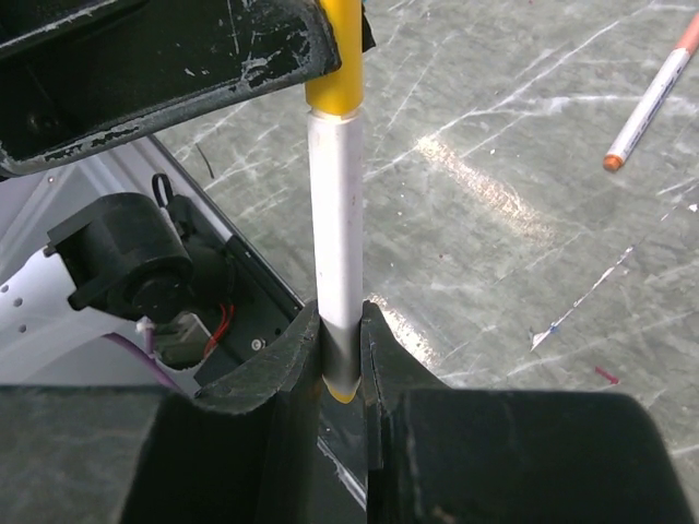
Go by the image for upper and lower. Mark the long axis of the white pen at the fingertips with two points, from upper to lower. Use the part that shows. (336, 0) and (341, 402)
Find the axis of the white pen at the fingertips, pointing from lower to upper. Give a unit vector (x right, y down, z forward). (0.00, -0.84, -0.54)
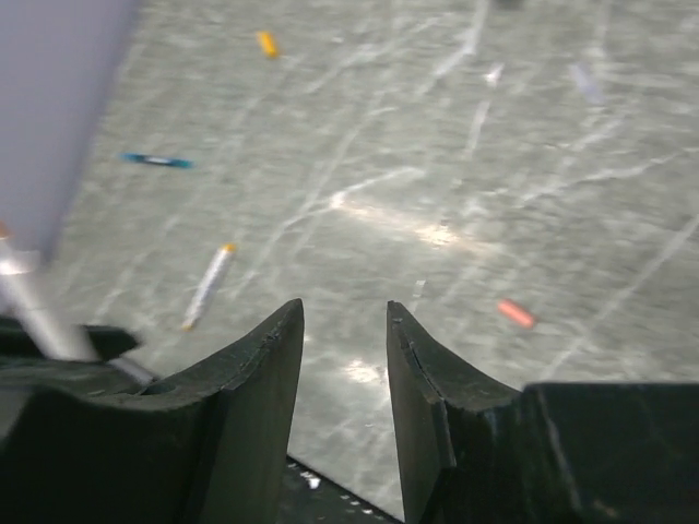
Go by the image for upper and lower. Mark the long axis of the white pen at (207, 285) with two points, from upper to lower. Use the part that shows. (229, 242) and (185, 330)
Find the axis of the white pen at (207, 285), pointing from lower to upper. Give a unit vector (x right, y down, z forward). (0.47, -0.88, -0.10)
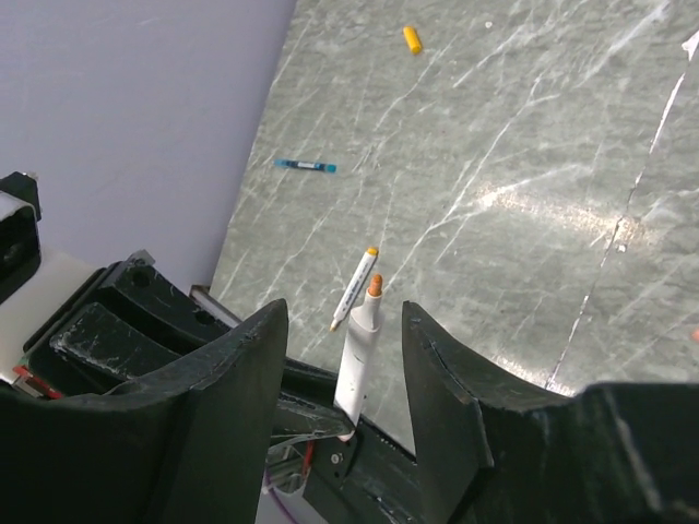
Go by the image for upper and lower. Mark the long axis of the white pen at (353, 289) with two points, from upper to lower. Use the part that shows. (374, 248) and (331, 331)
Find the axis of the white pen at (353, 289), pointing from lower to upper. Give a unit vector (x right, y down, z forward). (0.43, -0.86, -0.26)
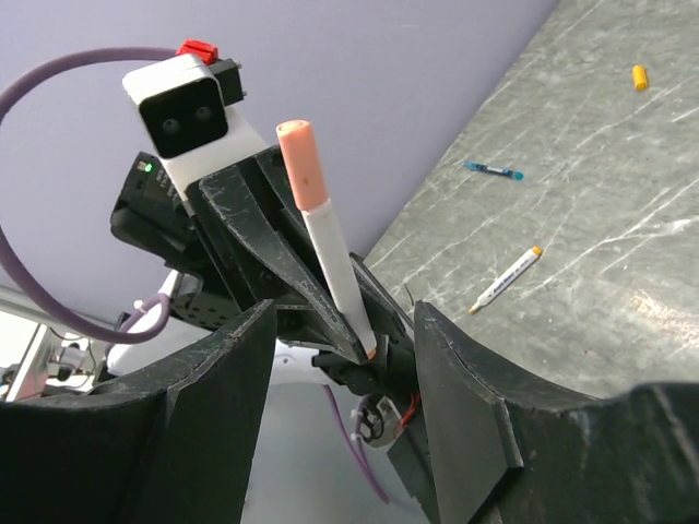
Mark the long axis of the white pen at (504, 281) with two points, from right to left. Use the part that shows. (539, 248) and (469, 313)
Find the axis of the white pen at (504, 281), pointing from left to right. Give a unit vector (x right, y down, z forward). (0.63, -0.70, -0.33)
